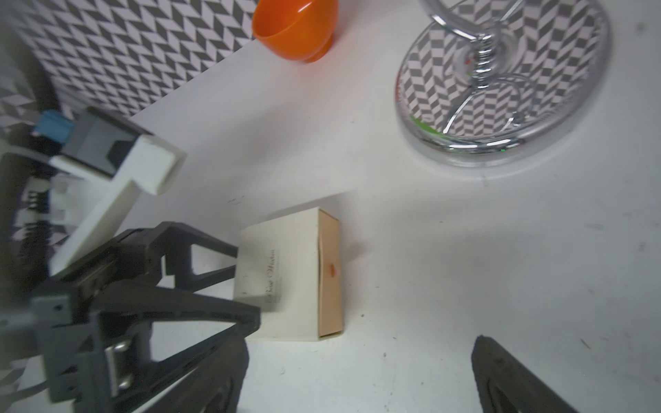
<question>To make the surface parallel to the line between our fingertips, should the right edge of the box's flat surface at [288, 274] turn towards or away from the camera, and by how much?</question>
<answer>turn it 25 degrees away from the camera</answer>
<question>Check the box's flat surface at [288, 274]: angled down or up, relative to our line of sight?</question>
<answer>up</answer>
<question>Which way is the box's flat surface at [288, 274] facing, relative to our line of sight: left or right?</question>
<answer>left</answer>
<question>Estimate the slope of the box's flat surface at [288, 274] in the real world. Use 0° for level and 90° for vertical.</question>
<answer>0 degrees</answer>
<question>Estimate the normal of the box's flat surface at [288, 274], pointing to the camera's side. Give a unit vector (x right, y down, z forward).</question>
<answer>[-0.45, -0.34, -0.83]</answer>
